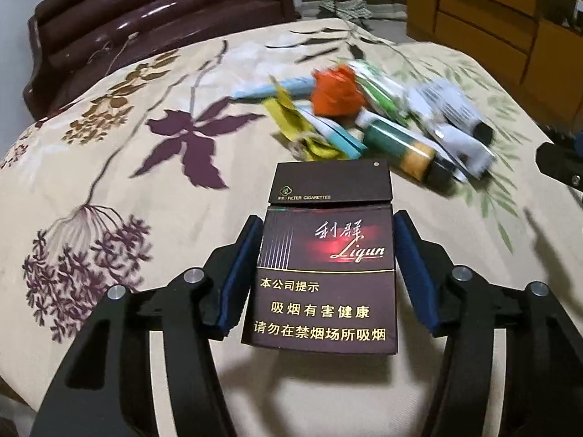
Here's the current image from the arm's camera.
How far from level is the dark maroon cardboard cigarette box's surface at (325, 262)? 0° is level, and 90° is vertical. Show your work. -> Normal (right, down, forward): [-0.19, -0.47, -0.86]
Up: [-0.16, -0.53, -0.83]
Result: 5 degrees.
